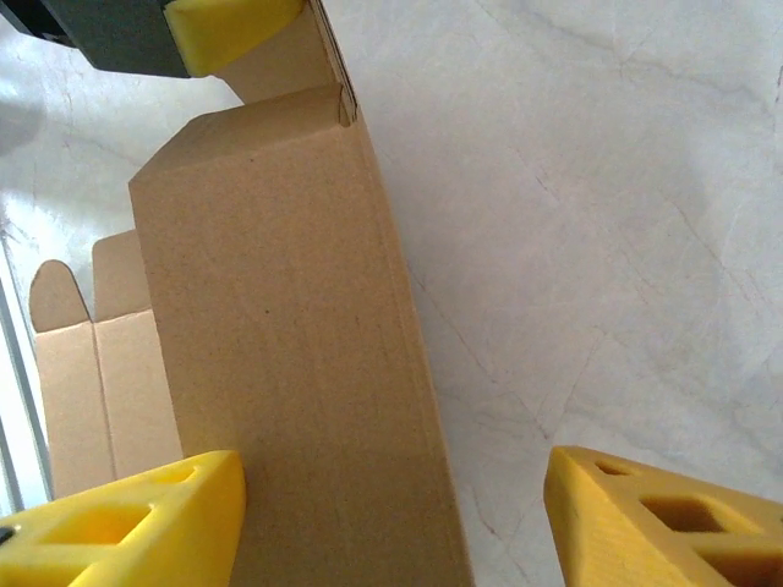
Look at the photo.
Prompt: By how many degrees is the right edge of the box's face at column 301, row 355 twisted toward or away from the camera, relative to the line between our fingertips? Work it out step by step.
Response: Normal (right, down, forward): x=-0.09, y=0.00, z=-1.00
Line between the fingertips: x=1.00, y=-0.01, z=0.00
Result: toward the camera by 5 degrees

